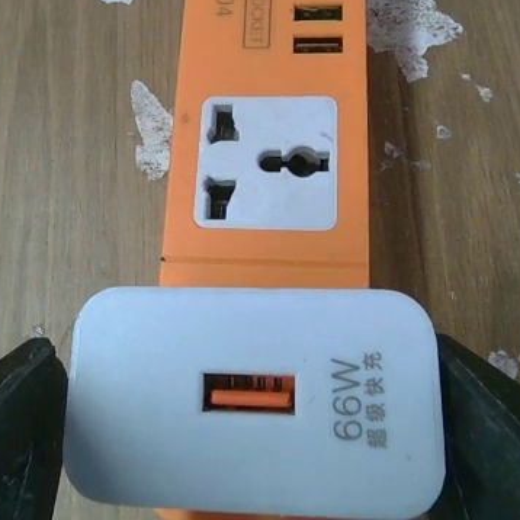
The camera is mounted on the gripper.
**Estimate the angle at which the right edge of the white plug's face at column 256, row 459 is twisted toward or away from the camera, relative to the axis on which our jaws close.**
toward the camera by 3°

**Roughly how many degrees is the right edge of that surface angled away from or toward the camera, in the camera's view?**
toward the camera by 1°

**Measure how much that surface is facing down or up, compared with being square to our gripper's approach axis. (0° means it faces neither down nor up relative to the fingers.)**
up by 41°

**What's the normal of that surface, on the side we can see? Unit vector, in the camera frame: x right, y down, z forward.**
[-0.01, -0.11, -0.99]

